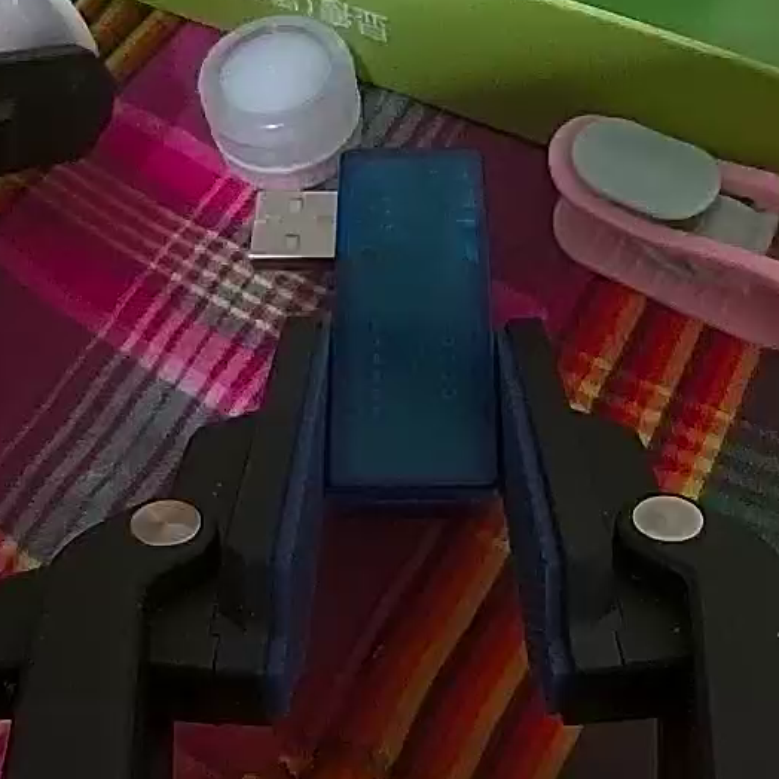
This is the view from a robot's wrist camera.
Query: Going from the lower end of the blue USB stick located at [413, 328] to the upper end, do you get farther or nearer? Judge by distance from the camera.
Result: farther
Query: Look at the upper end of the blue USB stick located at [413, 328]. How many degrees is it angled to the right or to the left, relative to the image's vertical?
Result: left by 2°
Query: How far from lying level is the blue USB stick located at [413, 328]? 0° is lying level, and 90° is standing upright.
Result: 4°
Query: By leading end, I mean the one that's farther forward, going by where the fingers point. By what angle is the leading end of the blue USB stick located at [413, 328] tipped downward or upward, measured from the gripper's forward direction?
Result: up by 39°
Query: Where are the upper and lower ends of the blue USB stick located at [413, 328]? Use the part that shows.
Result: [408, 149] and [418, 505]
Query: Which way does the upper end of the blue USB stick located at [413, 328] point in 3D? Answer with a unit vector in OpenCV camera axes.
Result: (-0.02, -0.95, 0.33)
